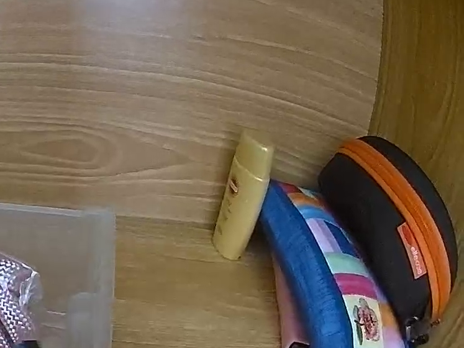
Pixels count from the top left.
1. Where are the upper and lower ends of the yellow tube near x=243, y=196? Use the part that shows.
x=257, y=133 and x=224, y=258
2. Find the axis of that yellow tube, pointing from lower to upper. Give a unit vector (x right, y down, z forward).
(0.25, -0.89, -0.37)
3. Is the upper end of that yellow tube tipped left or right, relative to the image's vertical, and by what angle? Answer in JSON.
{"direction": "right", "degrees": 15}
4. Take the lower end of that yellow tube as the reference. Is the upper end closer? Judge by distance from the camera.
yes
